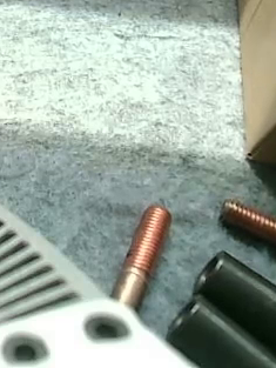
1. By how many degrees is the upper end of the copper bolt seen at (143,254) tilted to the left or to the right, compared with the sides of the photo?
22° to the right
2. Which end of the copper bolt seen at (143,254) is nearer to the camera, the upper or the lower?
the lower end
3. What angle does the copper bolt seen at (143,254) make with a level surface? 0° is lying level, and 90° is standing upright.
5°
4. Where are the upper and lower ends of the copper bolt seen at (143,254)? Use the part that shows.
(163,207) and (123,303)
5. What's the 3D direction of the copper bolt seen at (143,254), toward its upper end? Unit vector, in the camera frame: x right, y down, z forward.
x=0.34, y=-0.72, z=0.60
